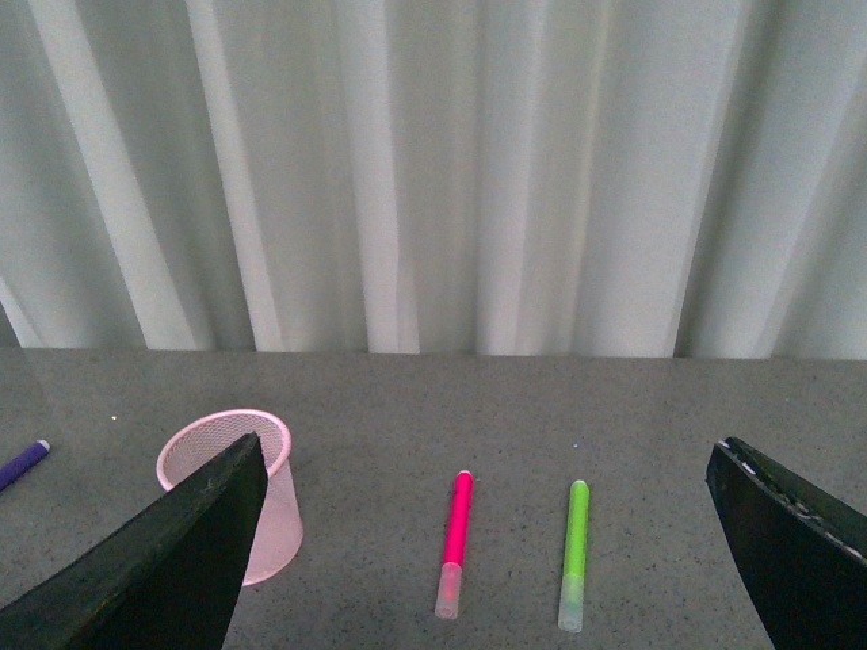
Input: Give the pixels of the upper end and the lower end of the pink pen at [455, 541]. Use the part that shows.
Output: [465, 470] and [444, 618]
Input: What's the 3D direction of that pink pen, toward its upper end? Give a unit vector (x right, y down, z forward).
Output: [0.15, -0.55, 0.82]
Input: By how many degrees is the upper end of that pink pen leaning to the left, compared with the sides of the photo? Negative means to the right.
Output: -8
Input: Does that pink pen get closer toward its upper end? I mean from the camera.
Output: No
